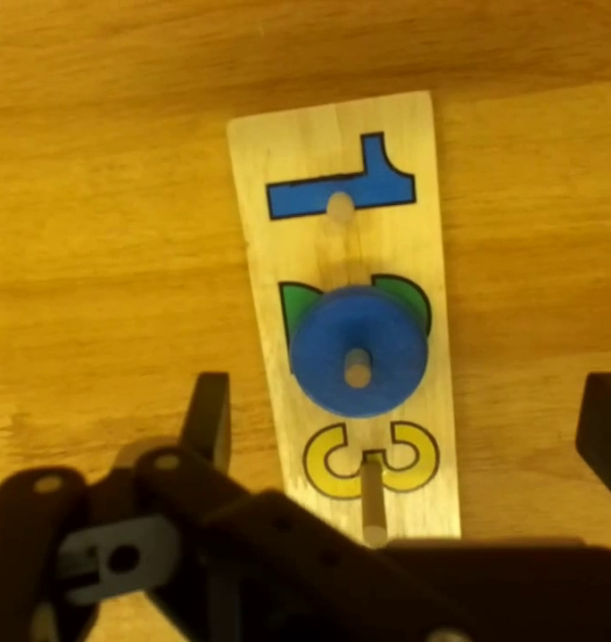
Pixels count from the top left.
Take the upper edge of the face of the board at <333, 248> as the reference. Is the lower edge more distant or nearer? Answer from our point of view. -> More distant
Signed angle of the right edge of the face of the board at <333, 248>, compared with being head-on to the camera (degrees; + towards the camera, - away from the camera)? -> 2
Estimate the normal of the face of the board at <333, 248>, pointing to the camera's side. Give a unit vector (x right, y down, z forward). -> [-0.07, 0.33, -0.94]
